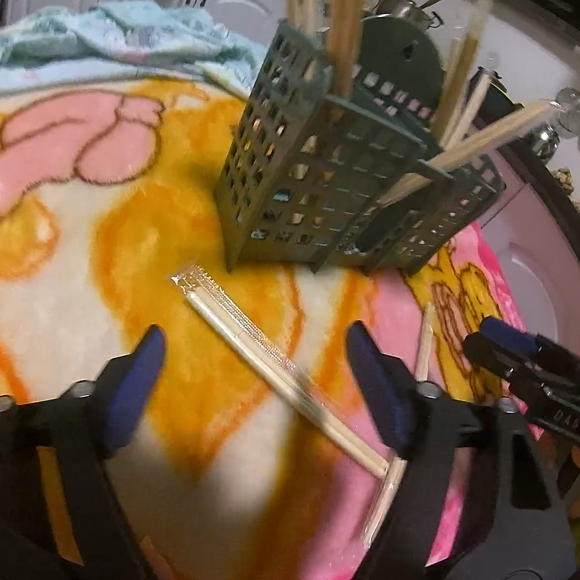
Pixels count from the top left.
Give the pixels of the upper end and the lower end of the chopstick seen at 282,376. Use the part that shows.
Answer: 183,267 and 385,475
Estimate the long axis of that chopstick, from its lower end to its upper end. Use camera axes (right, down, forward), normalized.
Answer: (-0.69, -0.72, 0.04)
